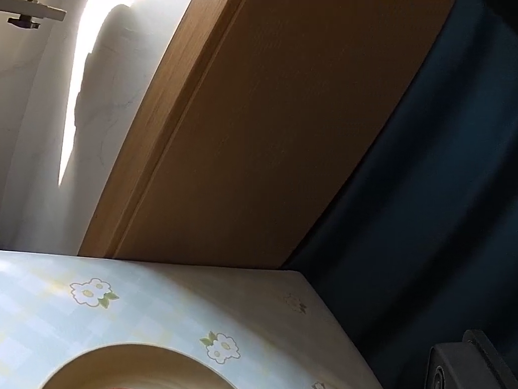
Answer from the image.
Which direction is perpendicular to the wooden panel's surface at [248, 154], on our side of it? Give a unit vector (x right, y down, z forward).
x=0.56, y=0.54, z=-0.63
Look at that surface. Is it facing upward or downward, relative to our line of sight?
down
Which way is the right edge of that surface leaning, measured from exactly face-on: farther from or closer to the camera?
farther
